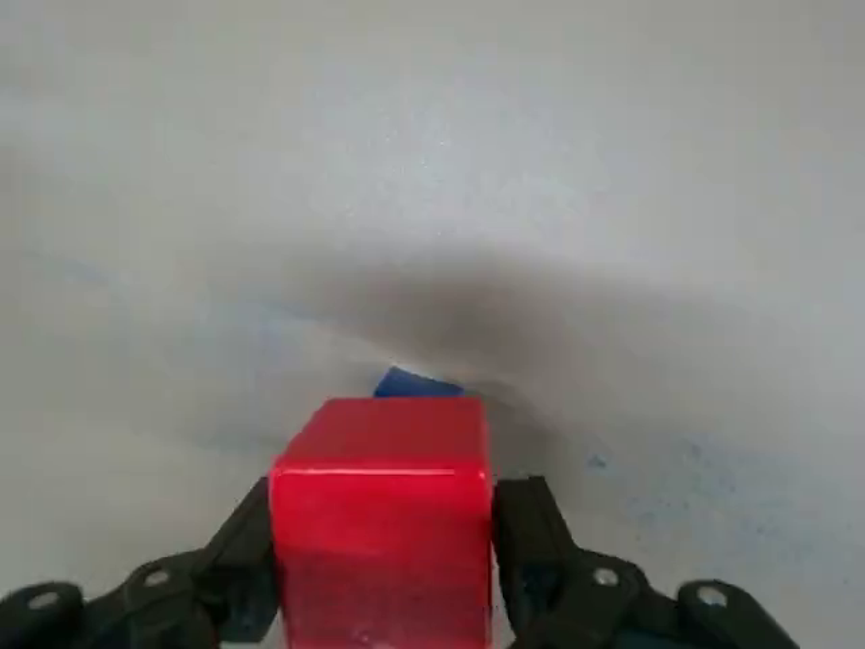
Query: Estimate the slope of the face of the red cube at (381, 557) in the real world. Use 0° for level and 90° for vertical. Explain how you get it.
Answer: Normal (right, down, forward): x=-0.02, y=0.11, z=-0.99
Up: x=-0.07, y=0.14, z=-0.99
Result: 4°
